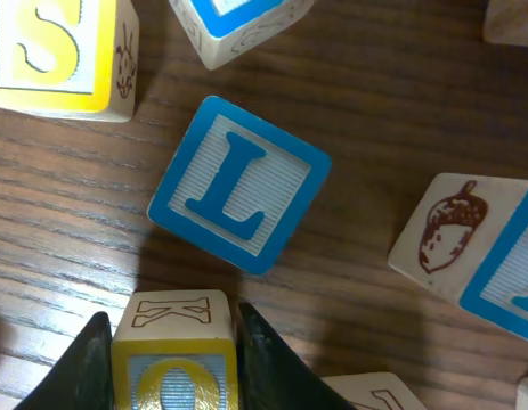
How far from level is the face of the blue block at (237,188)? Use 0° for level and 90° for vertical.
1 degree.
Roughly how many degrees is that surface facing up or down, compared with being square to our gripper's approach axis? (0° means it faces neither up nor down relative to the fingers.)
Up by 17 degrees.
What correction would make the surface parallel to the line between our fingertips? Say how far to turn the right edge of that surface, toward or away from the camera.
Turn it away from the camera by 5 degrees.
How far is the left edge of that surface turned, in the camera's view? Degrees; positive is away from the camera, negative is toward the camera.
-6
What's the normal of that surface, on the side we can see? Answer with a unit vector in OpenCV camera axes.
(0.18, 0.13, -0.98)
